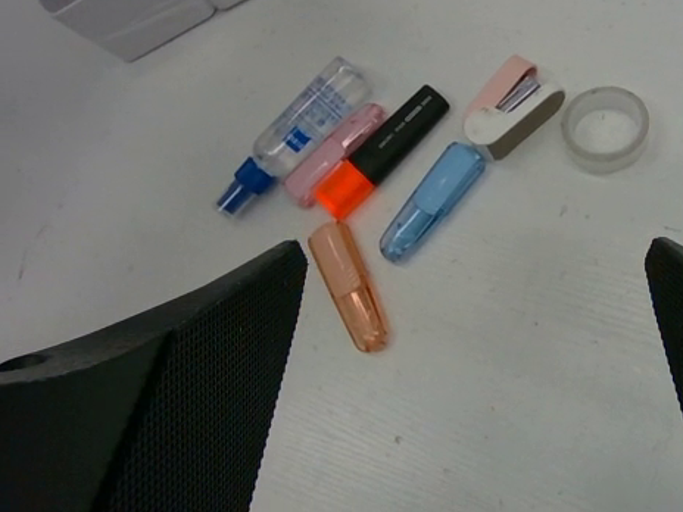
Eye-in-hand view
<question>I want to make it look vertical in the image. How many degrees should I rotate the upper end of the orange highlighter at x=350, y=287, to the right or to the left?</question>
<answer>turn it to the right by 23°</answer>
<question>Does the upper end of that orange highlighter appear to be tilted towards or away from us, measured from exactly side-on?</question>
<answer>away from us</answer>
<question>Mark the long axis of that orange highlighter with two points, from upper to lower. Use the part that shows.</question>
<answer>x=324, y=224 and x=377, y=351</answer>
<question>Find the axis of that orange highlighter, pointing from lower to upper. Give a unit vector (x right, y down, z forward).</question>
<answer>(-0.37, -0.87, 0.33)</answer>
